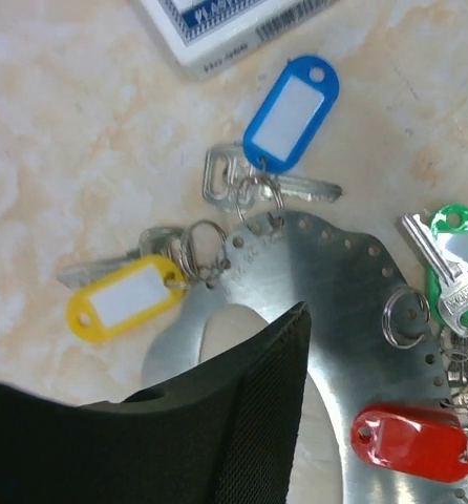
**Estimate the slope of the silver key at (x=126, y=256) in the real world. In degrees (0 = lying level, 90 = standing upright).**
0°

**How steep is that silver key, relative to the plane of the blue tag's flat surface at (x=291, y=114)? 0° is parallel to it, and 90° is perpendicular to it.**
6°

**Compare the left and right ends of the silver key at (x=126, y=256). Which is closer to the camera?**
The right end

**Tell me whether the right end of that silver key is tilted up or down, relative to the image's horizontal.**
Up

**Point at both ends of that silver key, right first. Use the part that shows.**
(x=183, y=229) and (x=62, y=286)

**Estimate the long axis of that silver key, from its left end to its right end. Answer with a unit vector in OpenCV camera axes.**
[0.86, -0.43, -0.28]

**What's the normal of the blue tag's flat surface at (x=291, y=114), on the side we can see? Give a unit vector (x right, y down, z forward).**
[-0.17, 0.07, -0.98]

